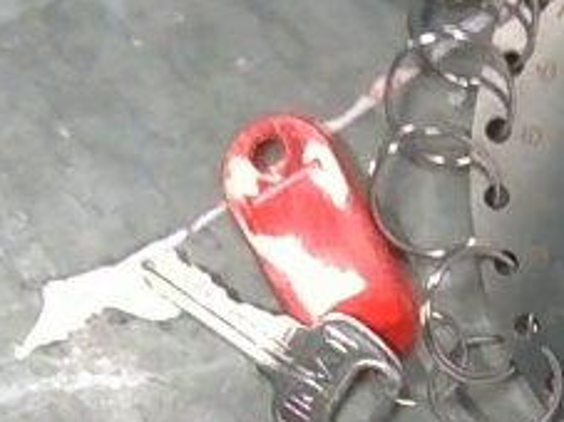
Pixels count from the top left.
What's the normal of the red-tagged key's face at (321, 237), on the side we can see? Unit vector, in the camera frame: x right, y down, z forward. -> (-0.23, -0.10, -0.97)
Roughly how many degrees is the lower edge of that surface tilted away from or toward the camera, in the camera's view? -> 5 degrees toward.
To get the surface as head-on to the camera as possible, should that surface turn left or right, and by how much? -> Turn it 11 degrees right.
